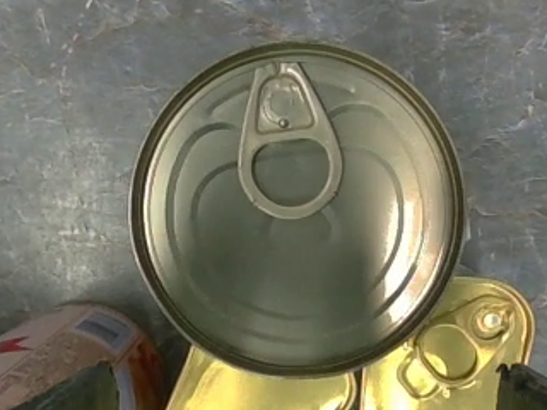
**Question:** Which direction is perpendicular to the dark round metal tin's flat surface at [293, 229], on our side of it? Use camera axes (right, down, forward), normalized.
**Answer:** (-0.04, 0.07, -1.00)

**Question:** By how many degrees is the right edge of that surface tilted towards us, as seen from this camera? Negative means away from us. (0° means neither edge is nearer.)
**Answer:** 1

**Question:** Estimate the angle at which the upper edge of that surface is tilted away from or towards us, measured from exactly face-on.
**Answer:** Towards by 6°.

